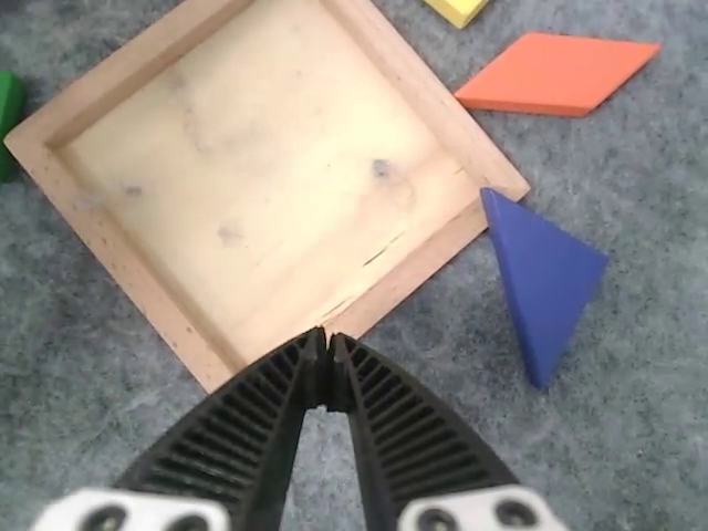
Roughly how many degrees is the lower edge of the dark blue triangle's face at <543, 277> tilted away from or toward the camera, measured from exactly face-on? 3 deg toward
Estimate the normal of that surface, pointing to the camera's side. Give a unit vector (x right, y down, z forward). (0.02, -0.06, -1.00)
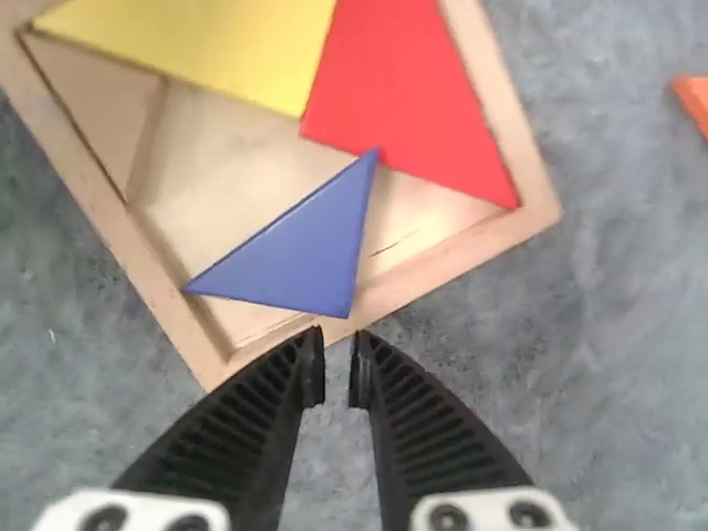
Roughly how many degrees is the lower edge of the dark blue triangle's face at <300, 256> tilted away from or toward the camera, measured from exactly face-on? 11 deg away
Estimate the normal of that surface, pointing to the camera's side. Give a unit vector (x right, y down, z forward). (0.15, 0.21, -0.97)
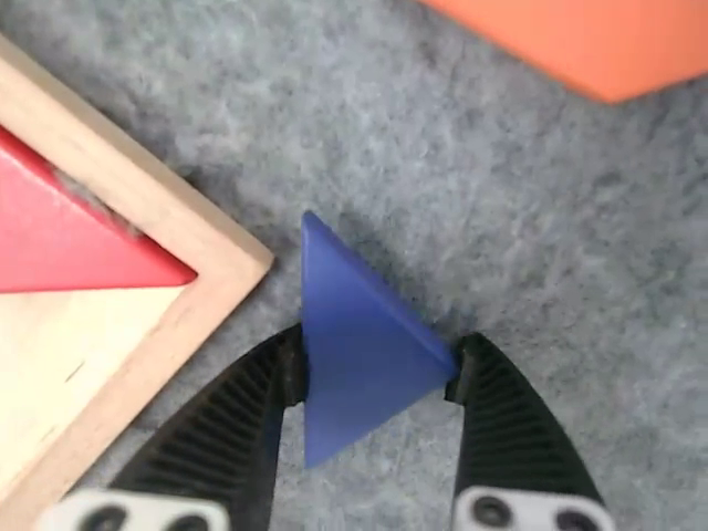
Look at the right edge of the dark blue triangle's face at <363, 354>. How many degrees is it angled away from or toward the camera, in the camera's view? 3 deg toward
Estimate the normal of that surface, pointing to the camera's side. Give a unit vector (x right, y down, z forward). (-0.06, 0.46, -0.89)
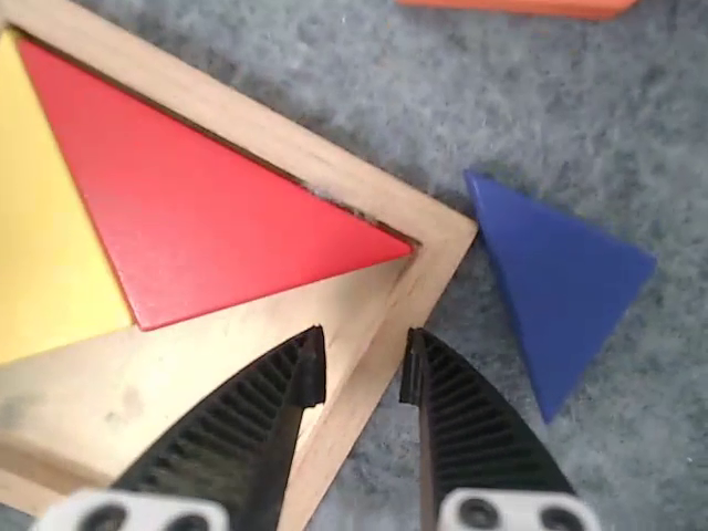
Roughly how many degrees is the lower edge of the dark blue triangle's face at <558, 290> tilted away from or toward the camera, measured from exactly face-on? 18 deg away
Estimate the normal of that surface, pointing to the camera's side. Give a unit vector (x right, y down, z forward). (-0.04, 0.26, -0.97)
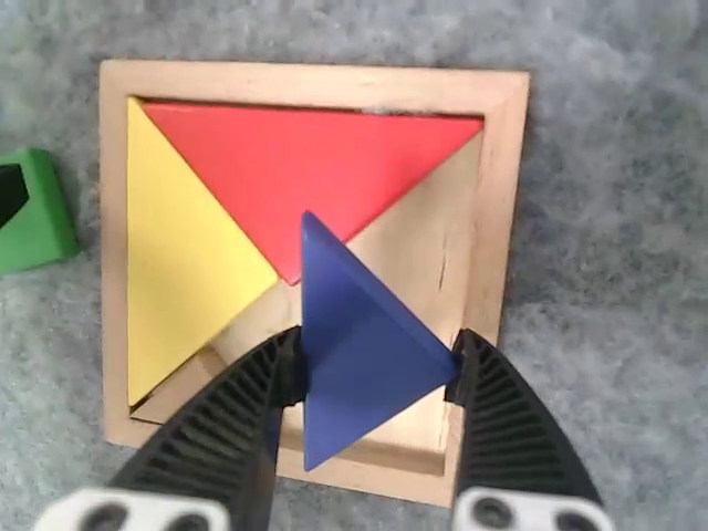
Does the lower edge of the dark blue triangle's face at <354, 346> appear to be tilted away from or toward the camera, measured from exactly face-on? away
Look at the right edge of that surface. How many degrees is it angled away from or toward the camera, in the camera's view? 14 deg toward
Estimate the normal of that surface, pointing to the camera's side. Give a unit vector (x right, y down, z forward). (-0.20, 0.45, -0.87)
